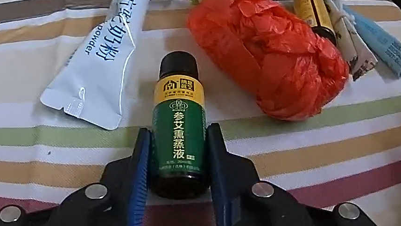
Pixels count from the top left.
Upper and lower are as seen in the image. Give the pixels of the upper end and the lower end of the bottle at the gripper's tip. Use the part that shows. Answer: column 177, row 51 and column 178, row 199
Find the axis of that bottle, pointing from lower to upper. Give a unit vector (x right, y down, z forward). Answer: (-0.05, -0.82, 0.57)
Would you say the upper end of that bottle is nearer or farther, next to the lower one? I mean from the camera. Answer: Farther.
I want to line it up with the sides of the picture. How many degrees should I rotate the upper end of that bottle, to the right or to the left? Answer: 0°.
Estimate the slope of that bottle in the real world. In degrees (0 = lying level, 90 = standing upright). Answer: 2°.
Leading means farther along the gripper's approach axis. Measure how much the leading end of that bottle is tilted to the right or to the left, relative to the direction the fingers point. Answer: 0°.
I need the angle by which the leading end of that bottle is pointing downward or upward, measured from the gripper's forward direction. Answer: Up by 30°.
